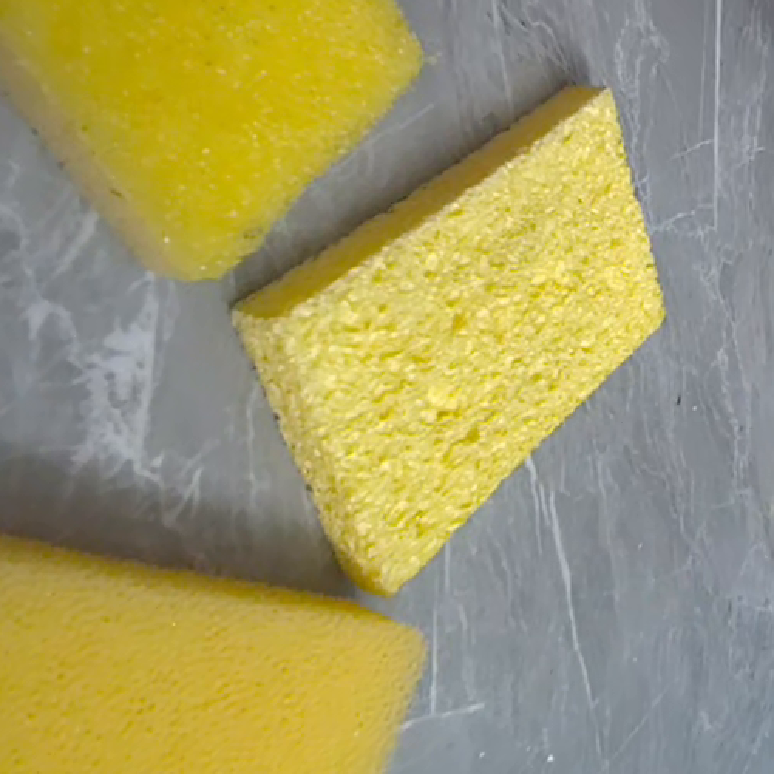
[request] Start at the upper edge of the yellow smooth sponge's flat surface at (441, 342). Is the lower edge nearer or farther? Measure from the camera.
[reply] Farther.
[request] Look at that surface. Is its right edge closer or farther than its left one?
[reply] Farther.
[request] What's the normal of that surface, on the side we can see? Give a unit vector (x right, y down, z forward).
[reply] [0.64, 0.18, -0.74]
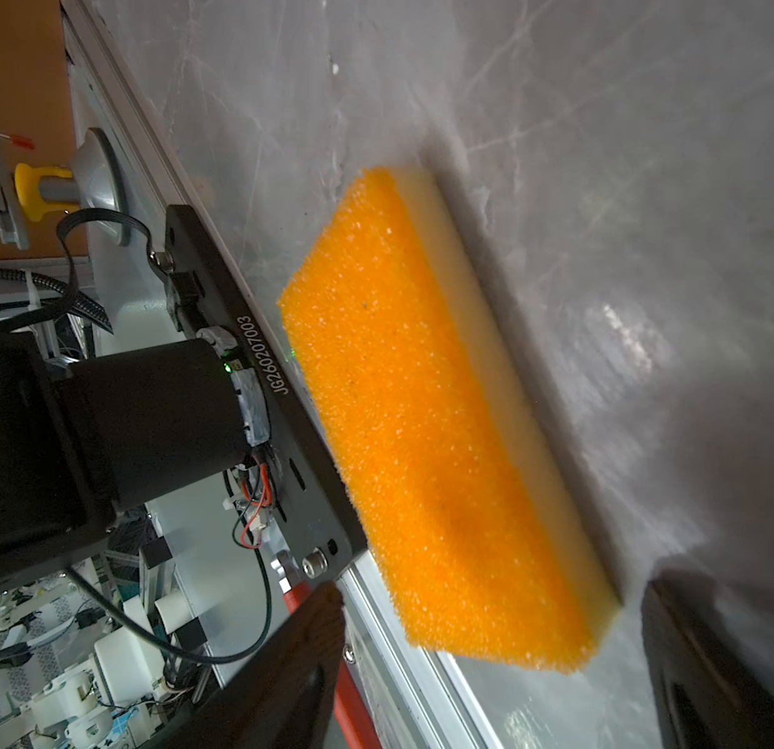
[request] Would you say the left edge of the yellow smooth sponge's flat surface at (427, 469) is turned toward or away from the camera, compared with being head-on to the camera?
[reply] Away from the camera.
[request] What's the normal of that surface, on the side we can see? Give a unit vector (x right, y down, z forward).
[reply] [-0.77, 0.26, -0.58]
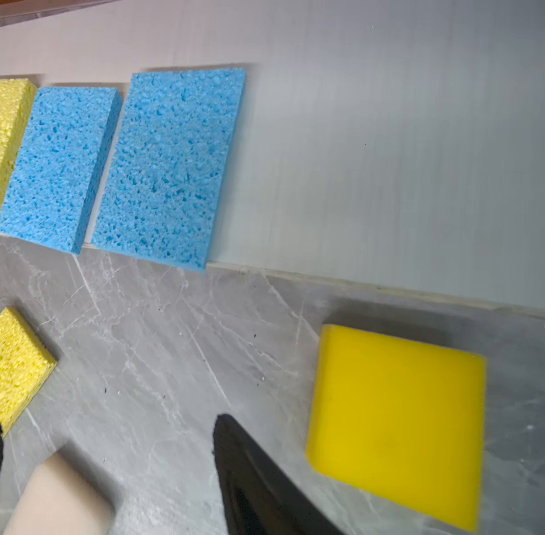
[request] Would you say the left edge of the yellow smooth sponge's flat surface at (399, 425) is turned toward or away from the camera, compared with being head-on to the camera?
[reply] Toward the camera.
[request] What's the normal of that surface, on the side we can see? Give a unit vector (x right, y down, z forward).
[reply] [0.08, -0.15, -0.98]
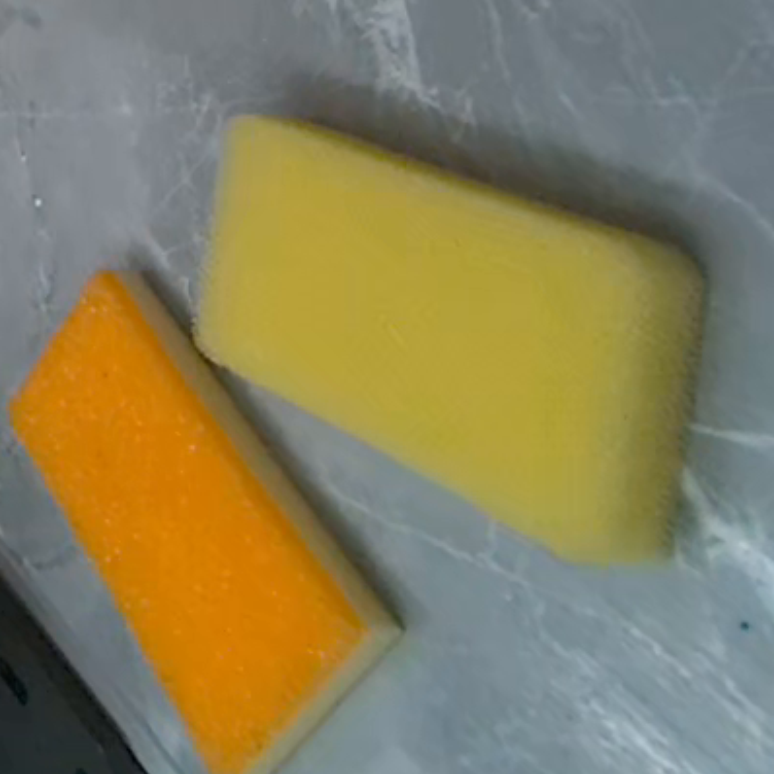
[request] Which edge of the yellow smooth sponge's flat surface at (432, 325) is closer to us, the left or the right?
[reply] The right edge.
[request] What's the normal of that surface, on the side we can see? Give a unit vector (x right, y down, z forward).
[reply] [-0.59, 0.04, -0.80]
